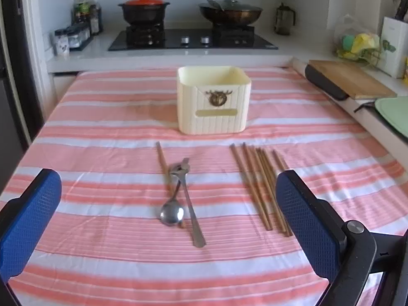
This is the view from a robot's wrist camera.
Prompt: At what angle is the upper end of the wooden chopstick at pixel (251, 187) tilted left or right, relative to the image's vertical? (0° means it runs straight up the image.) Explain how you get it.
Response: Ends: upper (230, 144); lower (270, 230)
Result: Left by 25°

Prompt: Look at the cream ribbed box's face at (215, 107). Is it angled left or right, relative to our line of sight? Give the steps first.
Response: Normal (right, down, forward): [0.14, 0.61, -0.78]
Result: Right

